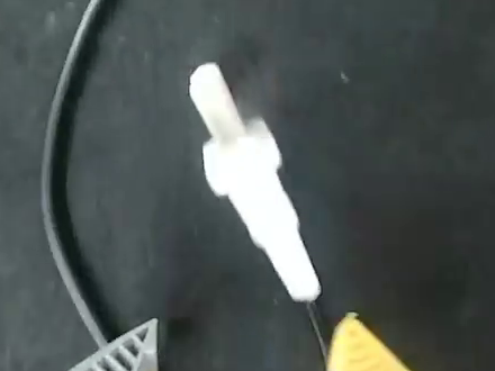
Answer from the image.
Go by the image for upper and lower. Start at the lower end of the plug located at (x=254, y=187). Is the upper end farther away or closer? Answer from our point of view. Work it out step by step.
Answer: Ends: upper (x=196, y=68); lower (x=309, y=302)
Axis, lower to upper (right, down, forward): (-0.43, -0.87, -0.23)
Result: Closer
